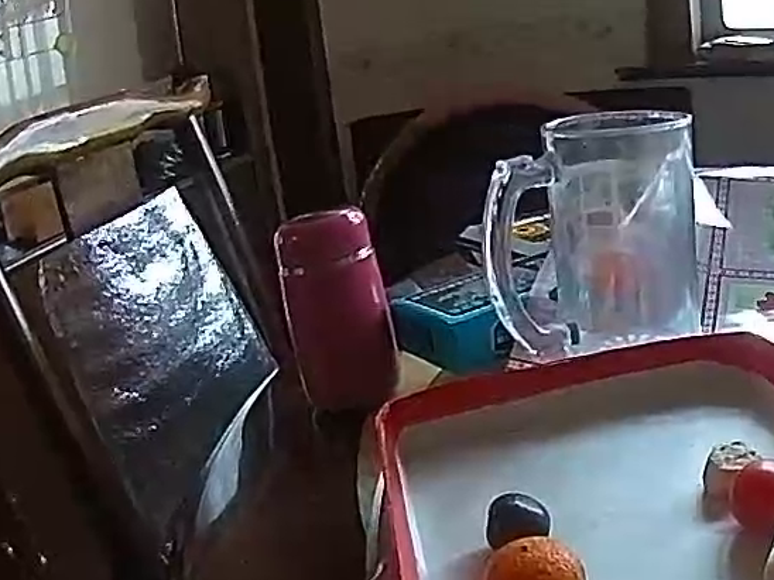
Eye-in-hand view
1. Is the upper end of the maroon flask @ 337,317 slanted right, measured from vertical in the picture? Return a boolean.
false
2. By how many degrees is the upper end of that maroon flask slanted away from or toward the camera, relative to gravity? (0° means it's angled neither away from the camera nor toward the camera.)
away by 7°
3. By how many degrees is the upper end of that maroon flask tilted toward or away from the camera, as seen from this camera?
toward by 11°
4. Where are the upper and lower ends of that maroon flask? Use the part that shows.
316,212 and 361,421
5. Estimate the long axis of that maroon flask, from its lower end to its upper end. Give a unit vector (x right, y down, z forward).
[-0.21, -0.96, -0.17]
